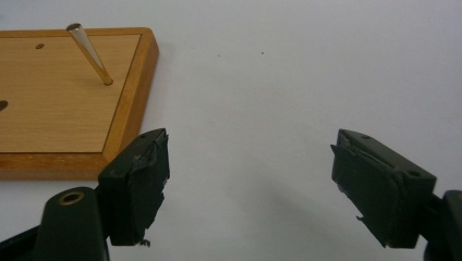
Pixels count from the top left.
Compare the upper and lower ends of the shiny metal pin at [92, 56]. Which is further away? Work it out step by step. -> Ends: upper [72, 24]; lower [109, 85]
Axis, lower to upper (right, down, forward): x=-0.05, y=-0.59, z=-0.80
Result: Lower
